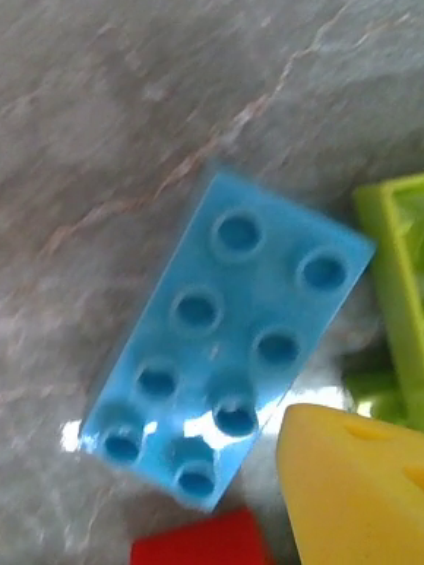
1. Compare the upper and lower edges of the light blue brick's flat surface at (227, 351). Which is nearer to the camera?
Upper
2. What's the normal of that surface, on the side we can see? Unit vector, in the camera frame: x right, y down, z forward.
(0.05, 0.33, -0.94)
